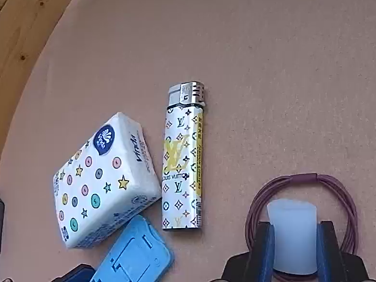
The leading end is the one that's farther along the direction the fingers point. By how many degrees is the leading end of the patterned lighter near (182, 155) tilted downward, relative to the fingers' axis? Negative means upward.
-57
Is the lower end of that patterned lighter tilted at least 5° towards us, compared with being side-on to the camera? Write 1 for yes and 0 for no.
1
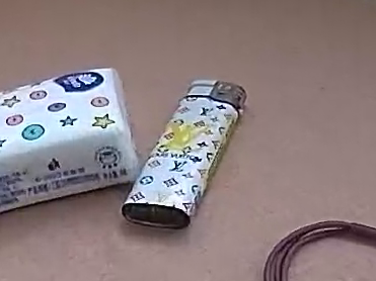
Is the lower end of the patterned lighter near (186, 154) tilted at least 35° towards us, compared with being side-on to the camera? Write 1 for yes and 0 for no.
1
